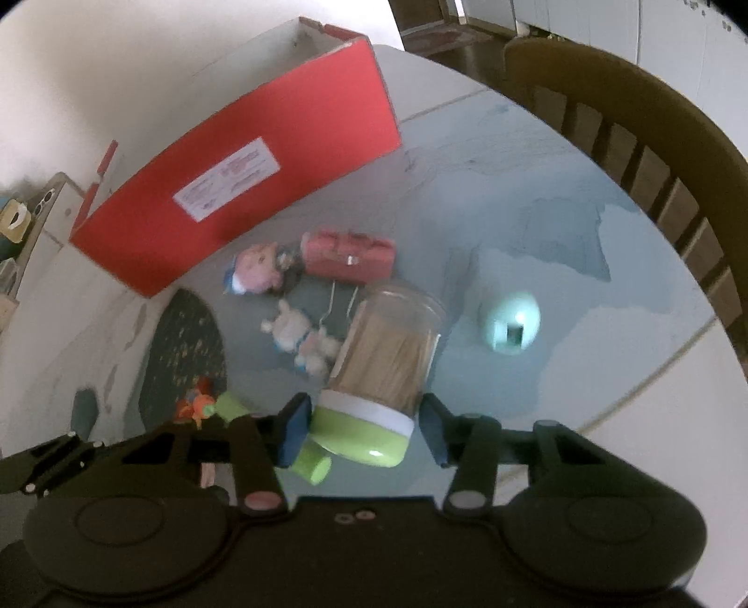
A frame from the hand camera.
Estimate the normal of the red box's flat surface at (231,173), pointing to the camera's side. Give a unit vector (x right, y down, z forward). (0.39, 0.79, -0.48)
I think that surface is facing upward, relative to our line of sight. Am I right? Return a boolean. False
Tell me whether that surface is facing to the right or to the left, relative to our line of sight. Right
